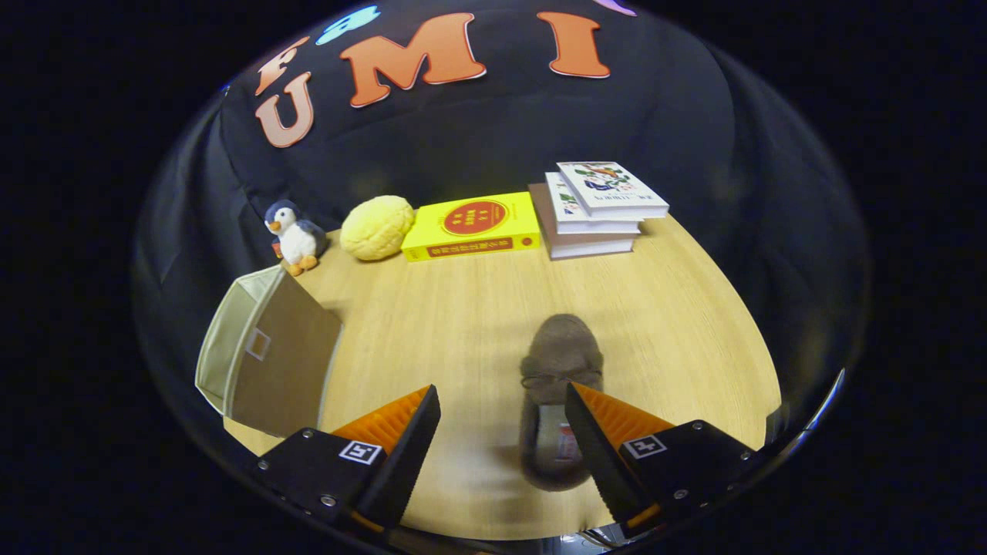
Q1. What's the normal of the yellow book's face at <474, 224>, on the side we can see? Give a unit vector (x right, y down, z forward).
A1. [-0.15, -0.67, -0.73]

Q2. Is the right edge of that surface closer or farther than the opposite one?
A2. Closer

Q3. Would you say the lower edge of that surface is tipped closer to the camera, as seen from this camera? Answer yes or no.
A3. Yes

